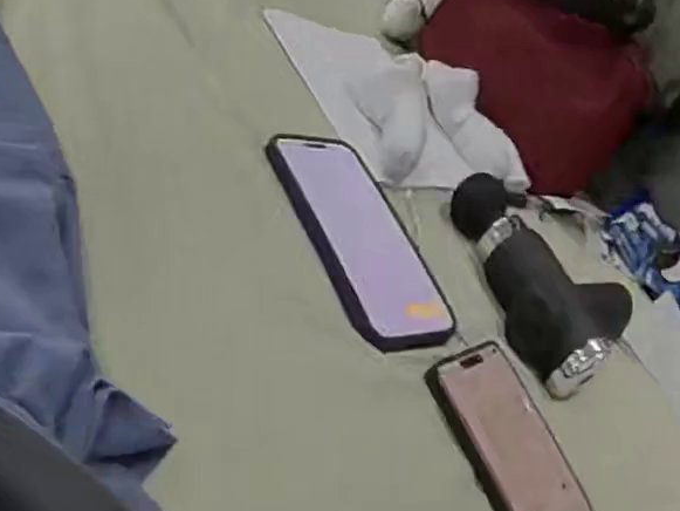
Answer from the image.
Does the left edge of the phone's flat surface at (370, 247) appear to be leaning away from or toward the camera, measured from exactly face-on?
toward the camera
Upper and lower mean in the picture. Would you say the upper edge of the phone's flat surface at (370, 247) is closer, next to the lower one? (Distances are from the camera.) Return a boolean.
false
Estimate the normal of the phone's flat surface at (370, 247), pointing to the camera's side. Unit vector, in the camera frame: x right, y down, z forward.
(0.57, -0.62, -0.54)
